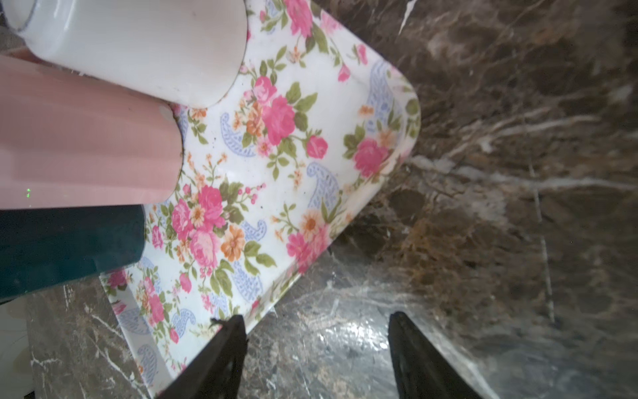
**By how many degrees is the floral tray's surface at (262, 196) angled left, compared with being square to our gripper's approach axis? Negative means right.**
29

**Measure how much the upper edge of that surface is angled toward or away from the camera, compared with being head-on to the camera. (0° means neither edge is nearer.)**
4 degrees toward

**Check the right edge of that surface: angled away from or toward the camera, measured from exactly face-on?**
Toward

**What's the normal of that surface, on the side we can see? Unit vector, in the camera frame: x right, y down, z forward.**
x=-0.44, y=0.07, z=-0.89

